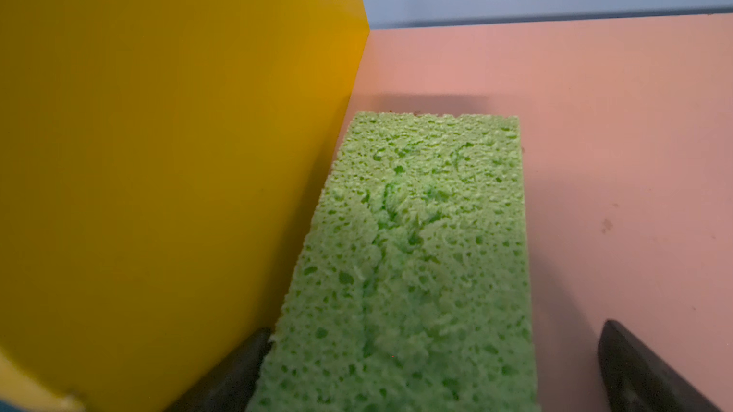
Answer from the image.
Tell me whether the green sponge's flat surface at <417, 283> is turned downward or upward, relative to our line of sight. Upward.
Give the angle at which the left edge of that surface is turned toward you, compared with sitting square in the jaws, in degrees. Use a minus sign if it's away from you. -4
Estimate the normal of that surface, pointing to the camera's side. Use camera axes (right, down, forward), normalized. [-0.23, -0.52, -0.83]
